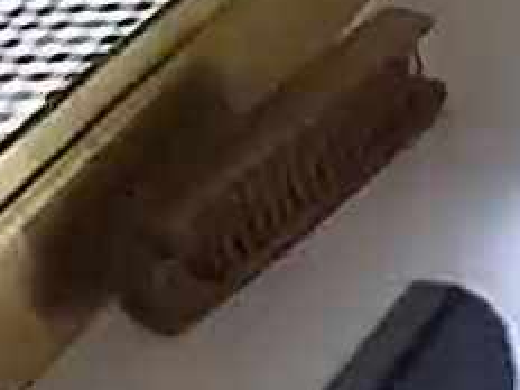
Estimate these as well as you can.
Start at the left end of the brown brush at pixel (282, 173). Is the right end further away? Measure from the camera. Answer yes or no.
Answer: Yes
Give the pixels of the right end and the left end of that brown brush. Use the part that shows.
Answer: (440, 36) and (130, 313)
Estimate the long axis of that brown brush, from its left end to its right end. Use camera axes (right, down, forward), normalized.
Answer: [0.66, -0.57, 0.49]
